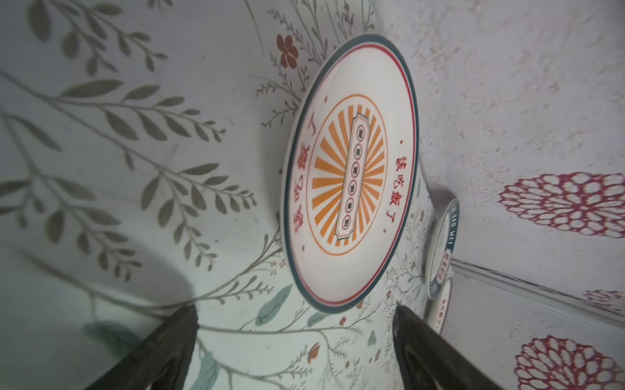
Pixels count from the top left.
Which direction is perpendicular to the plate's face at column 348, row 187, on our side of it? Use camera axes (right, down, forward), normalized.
(0.75, 0.19, -0.63)

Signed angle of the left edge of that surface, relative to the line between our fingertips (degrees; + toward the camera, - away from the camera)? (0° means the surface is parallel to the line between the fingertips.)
44

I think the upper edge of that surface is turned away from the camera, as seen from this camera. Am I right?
no

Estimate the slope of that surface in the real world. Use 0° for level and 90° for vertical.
1 degree

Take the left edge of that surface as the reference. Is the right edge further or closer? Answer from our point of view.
further

